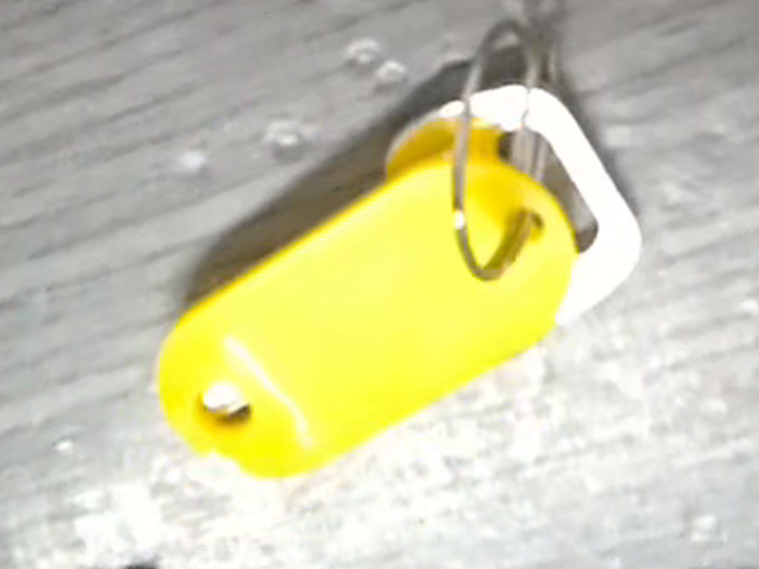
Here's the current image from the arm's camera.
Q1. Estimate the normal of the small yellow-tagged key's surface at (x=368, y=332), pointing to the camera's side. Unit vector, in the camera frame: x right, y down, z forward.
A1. x=-0.17, y=0.53, z=-0.83

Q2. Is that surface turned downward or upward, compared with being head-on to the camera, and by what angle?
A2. 34 deg downward

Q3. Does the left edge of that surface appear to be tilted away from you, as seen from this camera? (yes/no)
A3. Yes

